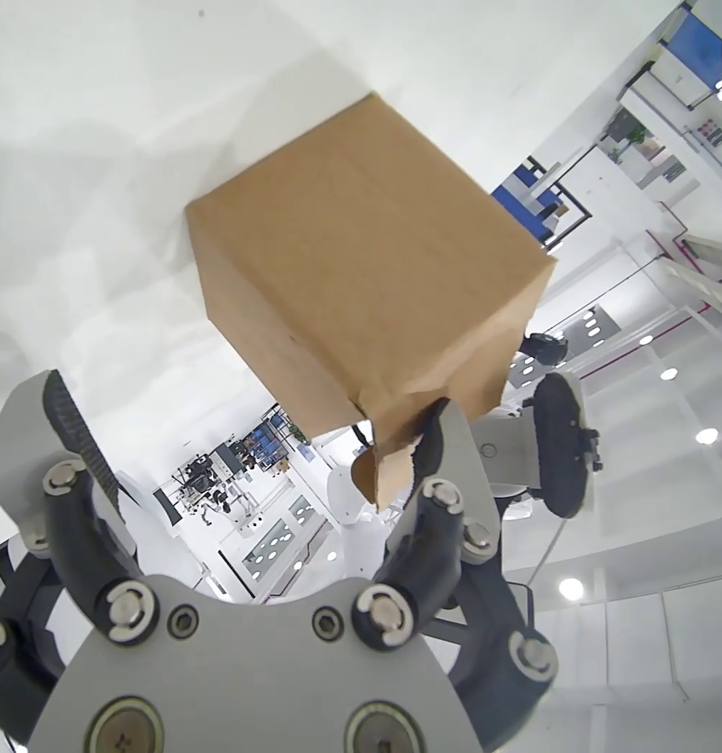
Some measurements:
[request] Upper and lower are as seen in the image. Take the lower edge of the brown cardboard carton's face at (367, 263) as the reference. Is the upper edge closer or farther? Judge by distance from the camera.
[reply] farther
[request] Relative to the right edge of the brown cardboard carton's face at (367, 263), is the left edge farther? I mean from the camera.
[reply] no
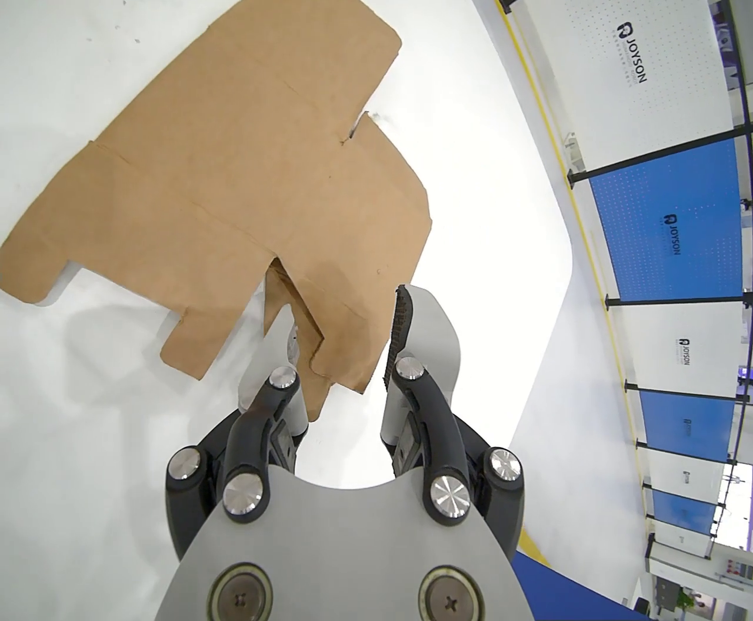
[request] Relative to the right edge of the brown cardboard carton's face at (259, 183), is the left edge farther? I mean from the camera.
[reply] no
